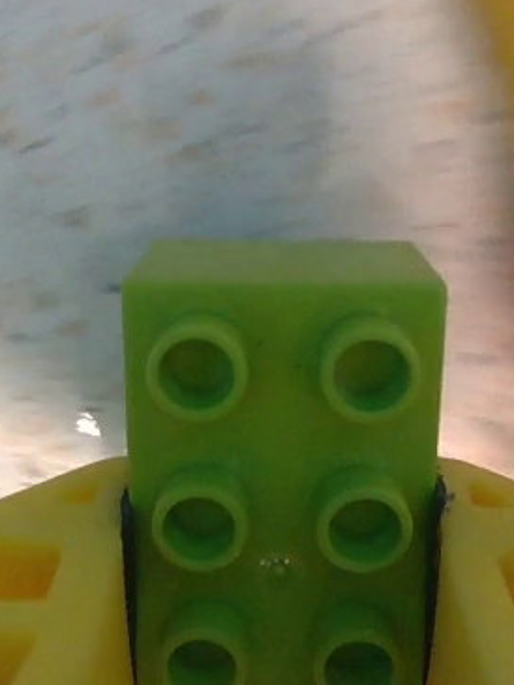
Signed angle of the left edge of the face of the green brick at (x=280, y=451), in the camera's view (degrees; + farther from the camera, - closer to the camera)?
-3
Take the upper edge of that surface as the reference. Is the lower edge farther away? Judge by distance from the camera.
yes
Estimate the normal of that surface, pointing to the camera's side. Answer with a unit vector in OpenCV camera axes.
(0.01, 0.30, -0.95)
